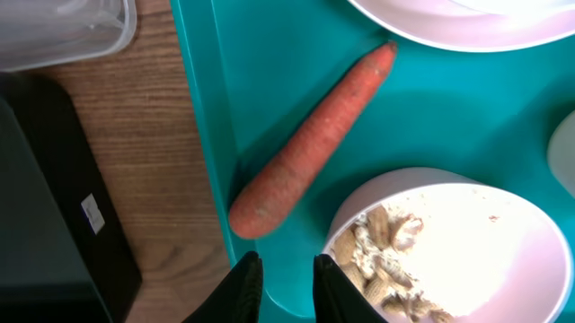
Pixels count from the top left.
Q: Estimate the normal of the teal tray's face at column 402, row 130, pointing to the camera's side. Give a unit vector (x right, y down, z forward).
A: [-0.10, 0.37, -0.93]
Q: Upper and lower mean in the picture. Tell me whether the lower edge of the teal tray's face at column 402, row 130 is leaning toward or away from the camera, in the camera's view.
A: away
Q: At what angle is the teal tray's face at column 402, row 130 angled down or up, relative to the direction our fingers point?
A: up by 4 degrees
